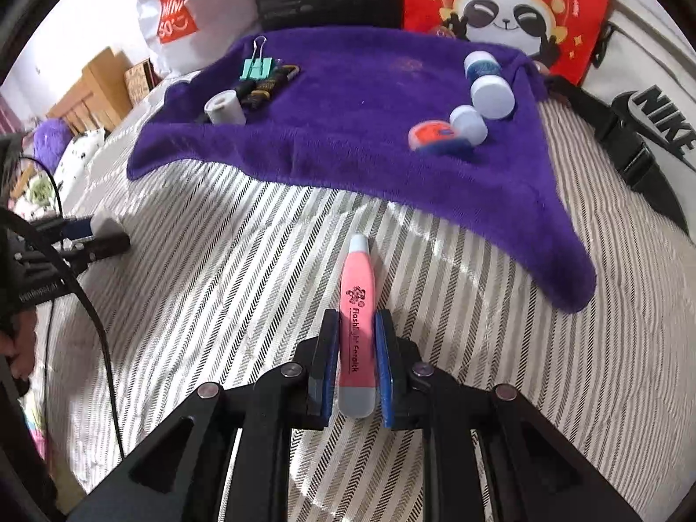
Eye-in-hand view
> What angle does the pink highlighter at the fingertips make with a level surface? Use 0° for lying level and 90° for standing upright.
3 deg
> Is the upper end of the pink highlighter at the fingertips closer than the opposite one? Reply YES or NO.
NO
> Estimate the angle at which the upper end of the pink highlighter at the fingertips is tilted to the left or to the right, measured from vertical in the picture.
0 deg
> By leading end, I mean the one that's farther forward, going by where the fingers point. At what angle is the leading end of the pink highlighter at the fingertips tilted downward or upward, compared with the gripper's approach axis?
Upward by 45 deg
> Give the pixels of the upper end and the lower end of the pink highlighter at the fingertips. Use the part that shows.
(358, 234) and (359, 418)
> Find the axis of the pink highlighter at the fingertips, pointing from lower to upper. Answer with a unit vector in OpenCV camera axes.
x=0.01, y=-0.89, z=0.46
